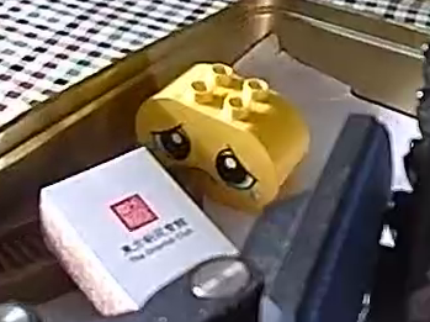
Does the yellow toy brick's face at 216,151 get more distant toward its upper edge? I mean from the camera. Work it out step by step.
Normal (right, down, forward): (-0.47, 0.47, -0.75)
Result: no
